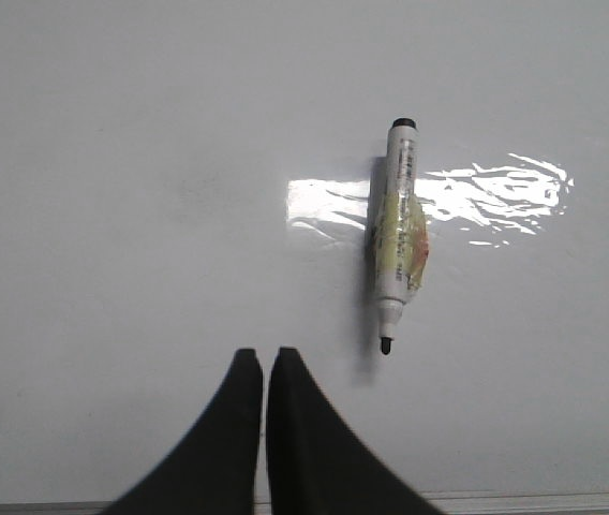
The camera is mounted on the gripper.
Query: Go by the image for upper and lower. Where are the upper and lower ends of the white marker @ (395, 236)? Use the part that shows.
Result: (403, 118) and (388, 354)
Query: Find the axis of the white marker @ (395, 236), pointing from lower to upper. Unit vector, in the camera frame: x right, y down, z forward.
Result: [0.12, -0.94, 0.31]
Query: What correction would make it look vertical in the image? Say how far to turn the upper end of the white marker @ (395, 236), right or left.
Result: Turn it 4 degrees left
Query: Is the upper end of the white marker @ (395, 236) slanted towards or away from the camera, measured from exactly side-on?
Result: Away
